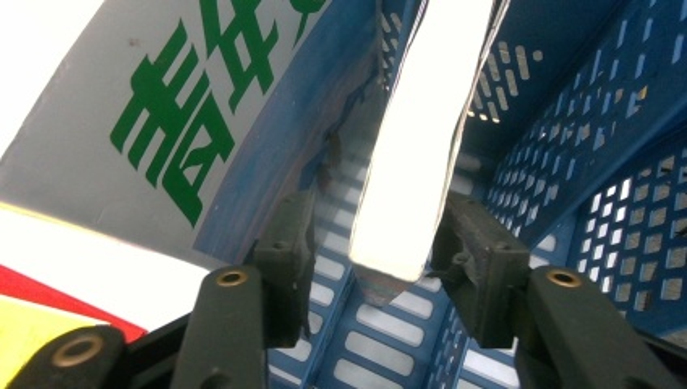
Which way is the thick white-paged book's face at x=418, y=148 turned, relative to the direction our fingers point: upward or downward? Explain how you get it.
Normal (right, down, forward): [-0.04, -0.30, -0.95]
Fingers: [-0.01, -0.31, 0.95]
Result: Up
